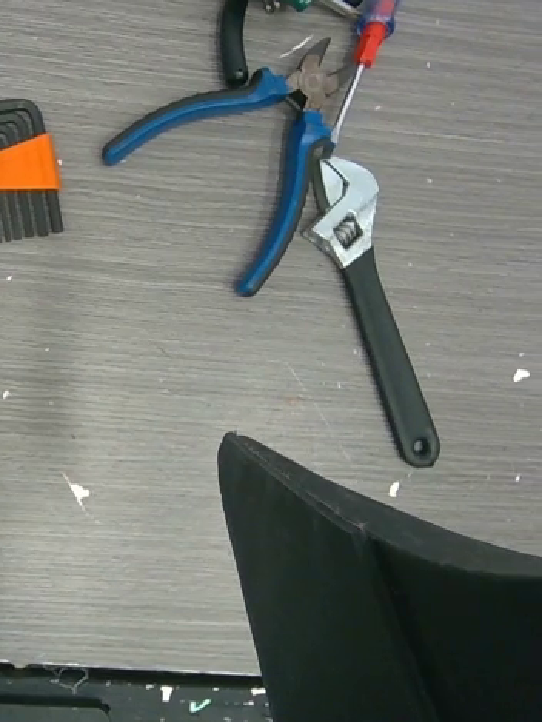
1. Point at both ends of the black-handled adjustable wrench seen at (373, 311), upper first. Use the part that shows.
(325, 159) and (422, 467)
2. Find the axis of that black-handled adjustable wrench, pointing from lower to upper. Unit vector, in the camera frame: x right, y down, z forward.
x=-0.29, y=-0.95, z=-0.14
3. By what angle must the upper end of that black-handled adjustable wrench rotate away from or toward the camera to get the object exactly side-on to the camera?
Turn it 6 degrees away from the camera
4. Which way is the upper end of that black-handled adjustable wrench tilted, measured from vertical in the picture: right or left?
Left
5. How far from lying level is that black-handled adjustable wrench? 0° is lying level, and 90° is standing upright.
1 degree
